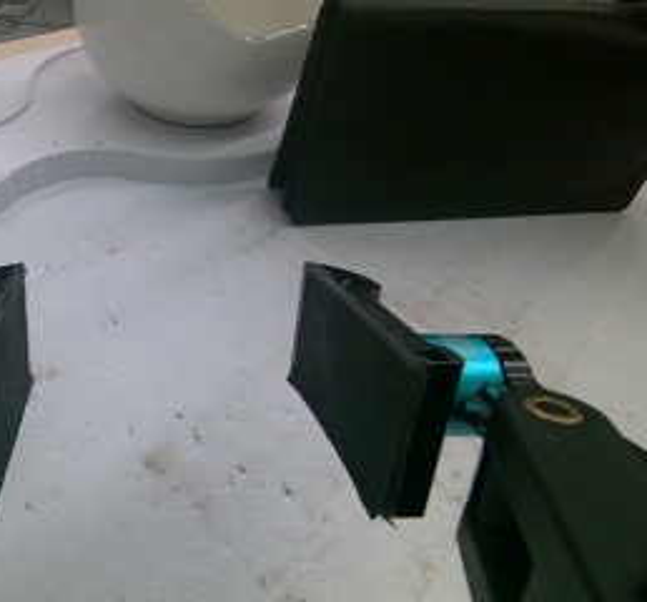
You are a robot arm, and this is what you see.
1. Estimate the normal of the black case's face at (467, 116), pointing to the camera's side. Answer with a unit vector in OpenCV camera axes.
(0.40, 0.62, -0.68)
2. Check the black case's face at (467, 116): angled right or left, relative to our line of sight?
right
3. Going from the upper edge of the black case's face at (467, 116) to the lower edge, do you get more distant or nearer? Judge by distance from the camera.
more distant
